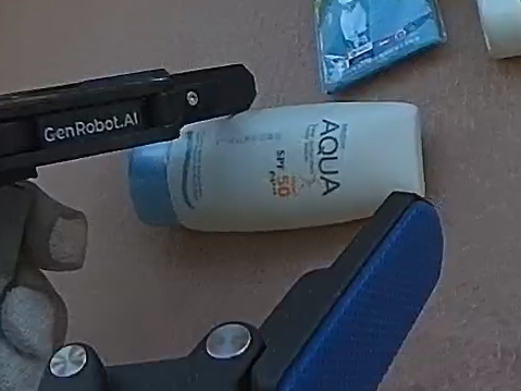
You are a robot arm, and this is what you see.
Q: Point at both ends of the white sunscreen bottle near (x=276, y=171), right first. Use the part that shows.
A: (x=425, y=146) and (x=130, y=192)
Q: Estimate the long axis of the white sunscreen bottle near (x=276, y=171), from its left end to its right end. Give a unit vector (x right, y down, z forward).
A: x=0.82, y=-0.13, z=-0.56
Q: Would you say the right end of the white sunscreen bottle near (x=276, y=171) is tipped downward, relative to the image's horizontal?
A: no
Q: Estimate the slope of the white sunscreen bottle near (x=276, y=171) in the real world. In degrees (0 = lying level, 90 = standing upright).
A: 4 degrees
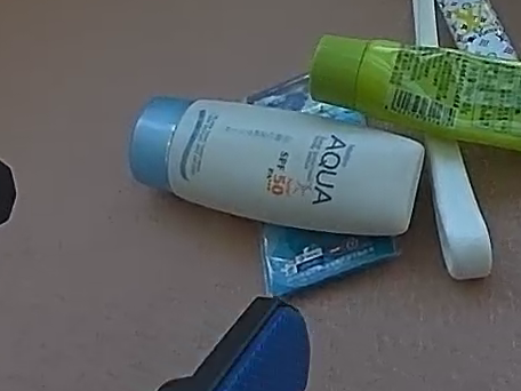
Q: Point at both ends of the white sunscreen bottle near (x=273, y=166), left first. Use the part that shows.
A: (x=132, y=131) and (x=417, y=197)
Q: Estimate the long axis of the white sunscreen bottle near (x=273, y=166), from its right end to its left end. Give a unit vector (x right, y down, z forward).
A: x=-0.81, y=-0.19, z=0.55
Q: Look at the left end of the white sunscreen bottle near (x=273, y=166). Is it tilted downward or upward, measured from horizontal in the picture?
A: up
